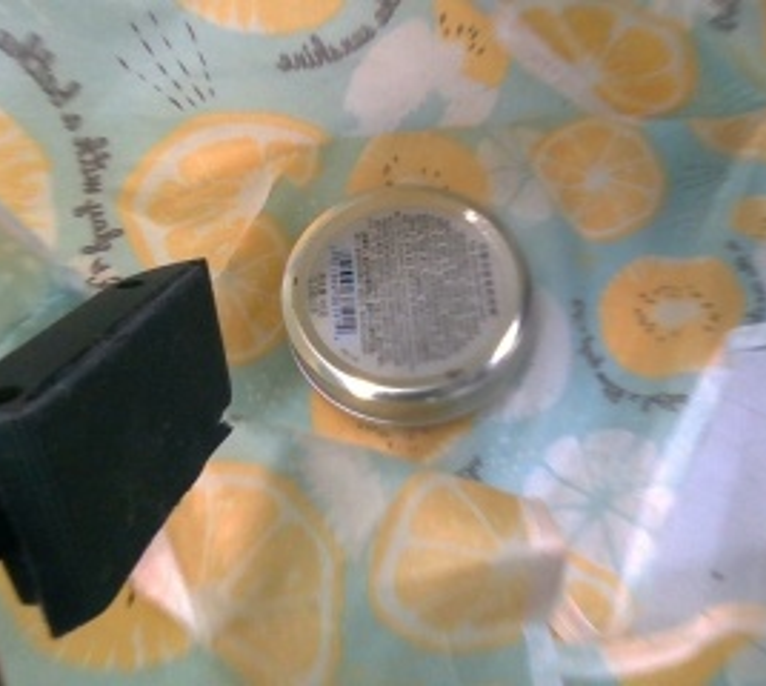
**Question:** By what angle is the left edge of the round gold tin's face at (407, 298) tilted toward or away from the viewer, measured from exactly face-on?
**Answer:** 3 degrees away from the viewer

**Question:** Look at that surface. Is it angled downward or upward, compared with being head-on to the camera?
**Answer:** Upward

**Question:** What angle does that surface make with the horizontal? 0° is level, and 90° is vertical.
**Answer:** 1 degree

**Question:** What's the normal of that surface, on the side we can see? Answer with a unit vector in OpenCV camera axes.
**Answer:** (-0.08, -0.41, -0.91)

